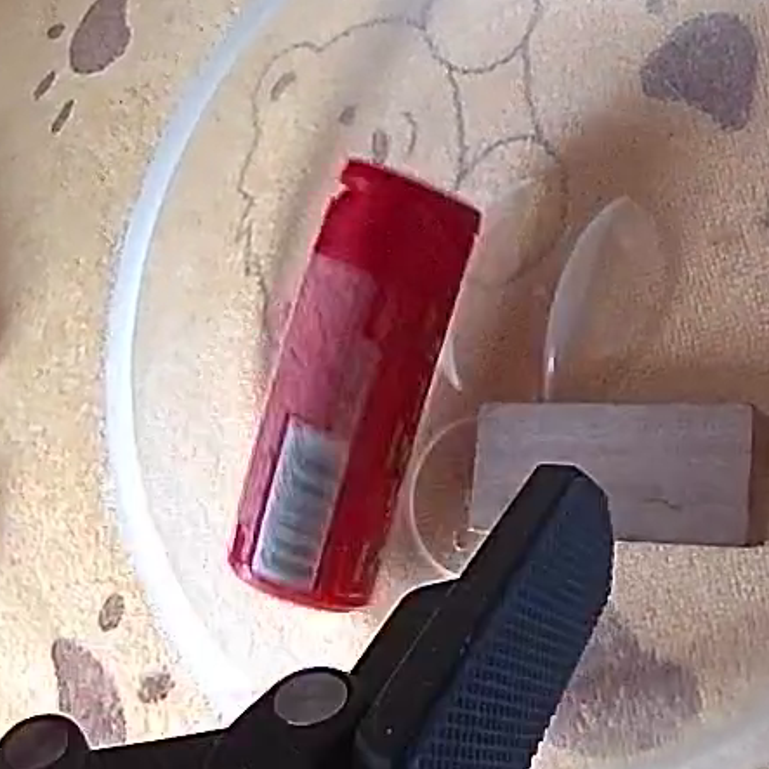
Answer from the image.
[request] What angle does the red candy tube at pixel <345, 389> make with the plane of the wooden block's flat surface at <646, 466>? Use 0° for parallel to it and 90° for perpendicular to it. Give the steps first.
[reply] Ends: lower <293, 602>; upper <412, 179>
Axis, upper to lower (right, down, forward): [-0.30, 0.95, 0.11]
Other normal: [-0.57, -0.24, -0.79]
Result: 8 deg
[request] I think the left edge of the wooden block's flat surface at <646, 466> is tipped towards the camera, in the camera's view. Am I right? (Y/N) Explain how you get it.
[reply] Normal (right, down, forward): [-0.57, -0.24, -0.79]
Result: N
